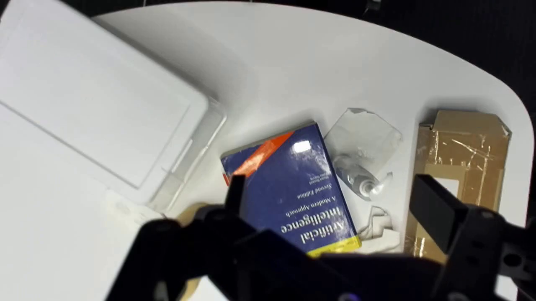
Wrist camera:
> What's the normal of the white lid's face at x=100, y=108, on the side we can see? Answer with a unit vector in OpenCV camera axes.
x=-0.03, y=0.09, z=-1.00
